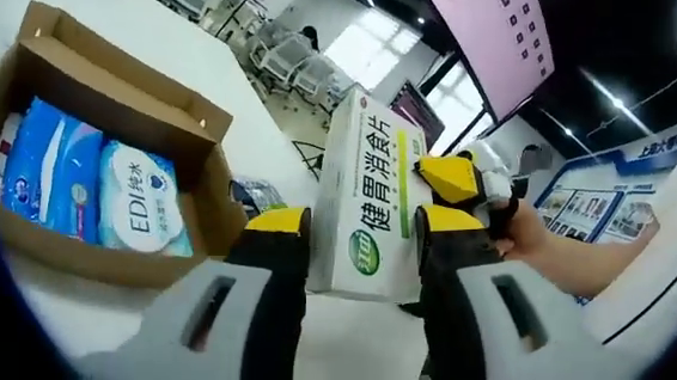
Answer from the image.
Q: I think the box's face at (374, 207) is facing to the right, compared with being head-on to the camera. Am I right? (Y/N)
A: Y
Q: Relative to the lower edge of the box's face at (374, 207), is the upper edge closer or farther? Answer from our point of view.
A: Farther
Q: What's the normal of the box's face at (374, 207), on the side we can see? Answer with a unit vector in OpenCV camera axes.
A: x=0.56, y=-0.29, z=-0.78
